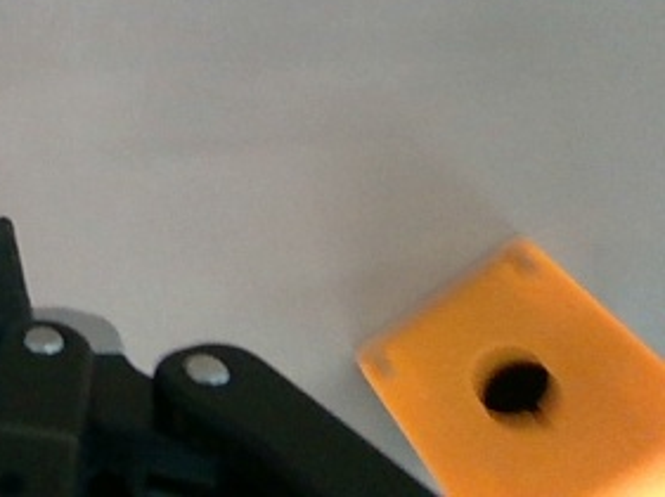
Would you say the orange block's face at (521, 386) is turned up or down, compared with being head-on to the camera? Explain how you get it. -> Normal (right, down, forward): [-0.48, -0.51, -0.71]
Result: up
